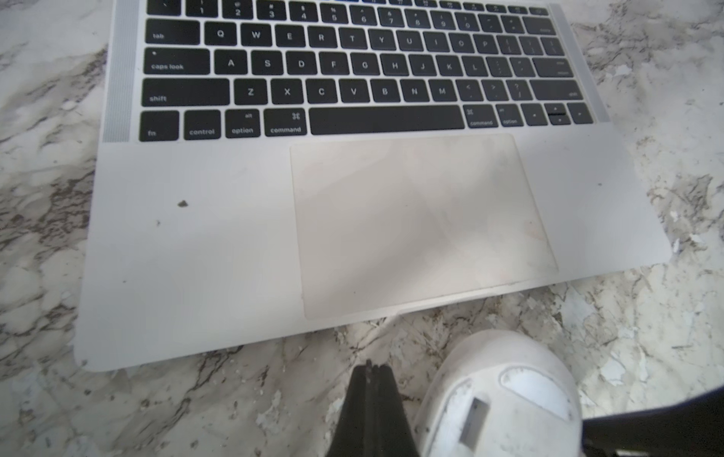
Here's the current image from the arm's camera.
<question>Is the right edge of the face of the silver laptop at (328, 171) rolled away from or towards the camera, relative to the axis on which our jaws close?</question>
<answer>Away from the camera.</answer>
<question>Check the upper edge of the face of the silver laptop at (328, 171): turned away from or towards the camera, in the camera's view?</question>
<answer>Away from the camera.</answer>
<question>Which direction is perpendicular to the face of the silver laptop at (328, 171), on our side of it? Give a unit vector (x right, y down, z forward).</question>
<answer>(0.15, -0.28, -0.95)</answer>
